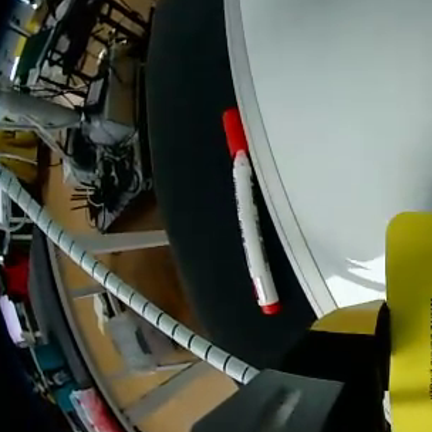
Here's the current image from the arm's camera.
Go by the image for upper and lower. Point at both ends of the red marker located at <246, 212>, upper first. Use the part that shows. <236, 106> and <273, 314>
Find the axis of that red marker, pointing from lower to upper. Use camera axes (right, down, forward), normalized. x=-0.16, y=-0.98, z=0.12
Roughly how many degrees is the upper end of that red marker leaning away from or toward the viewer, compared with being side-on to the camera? away by 7 deg
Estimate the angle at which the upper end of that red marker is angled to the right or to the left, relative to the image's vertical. left by 10 deg
